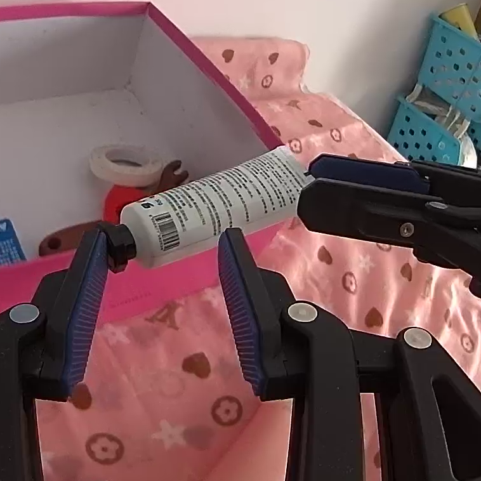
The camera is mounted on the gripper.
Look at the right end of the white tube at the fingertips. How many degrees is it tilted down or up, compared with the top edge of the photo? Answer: Up by 23 degrees.
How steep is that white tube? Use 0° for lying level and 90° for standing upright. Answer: 3 degrees.
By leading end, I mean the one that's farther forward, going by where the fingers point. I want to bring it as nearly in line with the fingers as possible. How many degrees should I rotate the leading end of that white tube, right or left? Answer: Turn it left by 58 degrees.
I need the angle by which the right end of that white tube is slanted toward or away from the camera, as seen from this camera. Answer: Away by 36 degrees.
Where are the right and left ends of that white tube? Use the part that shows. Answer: (308, 169) and (124, 246)
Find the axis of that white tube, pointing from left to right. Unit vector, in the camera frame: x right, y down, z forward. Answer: (0.74, -0.36, 0.57)
